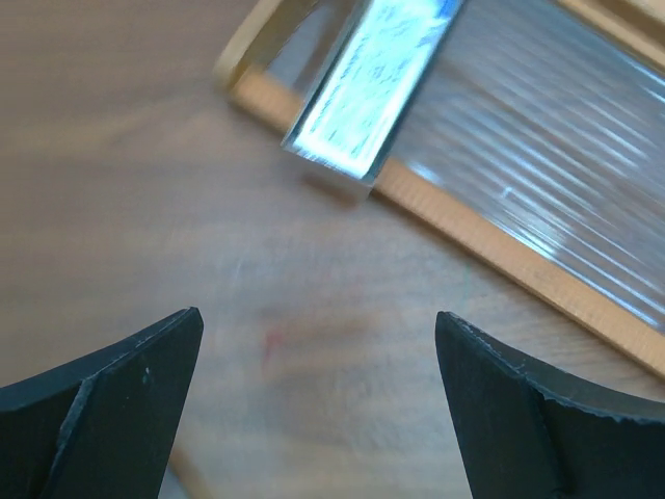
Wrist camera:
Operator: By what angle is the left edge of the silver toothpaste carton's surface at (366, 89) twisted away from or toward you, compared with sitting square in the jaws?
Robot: Toward by 3 degrees
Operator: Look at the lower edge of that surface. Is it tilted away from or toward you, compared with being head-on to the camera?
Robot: Toward
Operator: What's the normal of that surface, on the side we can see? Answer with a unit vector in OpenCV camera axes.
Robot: x=0.05, y=-0.09, z=-0.99
